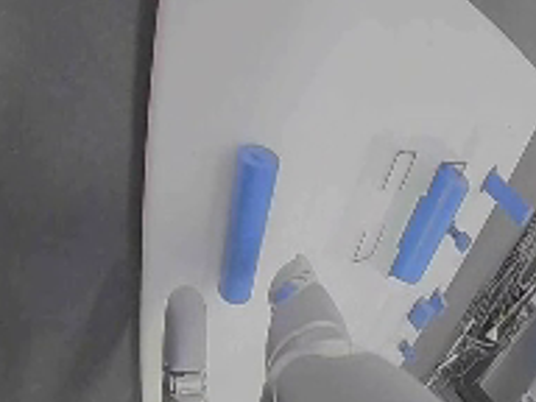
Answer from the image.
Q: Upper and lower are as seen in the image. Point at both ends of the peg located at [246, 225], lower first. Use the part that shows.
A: [233, 303] and [260, 145]
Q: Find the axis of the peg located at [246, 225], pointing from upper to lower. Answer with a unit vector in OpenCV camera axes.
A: [-0.21, 0.84, 0.50]
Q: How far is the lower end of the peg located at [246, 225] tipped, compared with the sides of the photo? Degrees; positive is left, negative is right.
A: 10
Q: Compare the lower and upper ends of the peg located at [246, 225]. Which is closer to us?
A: The upper end.
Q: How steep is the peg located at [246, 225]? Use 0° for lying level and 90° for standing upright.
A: 2°.
